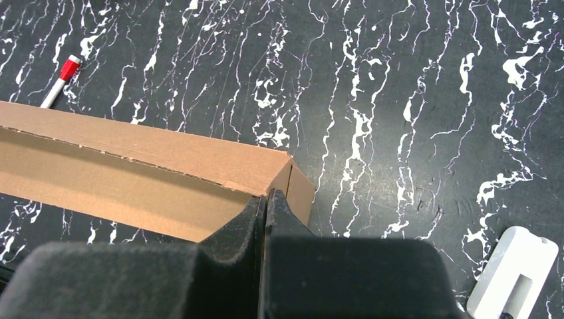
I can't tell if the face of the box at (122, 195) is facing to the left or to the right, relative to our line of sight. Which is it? left
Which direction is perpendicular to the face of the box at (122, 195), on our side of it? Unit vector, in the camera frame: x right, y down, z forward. (-0.16, -0.17, -0.97)
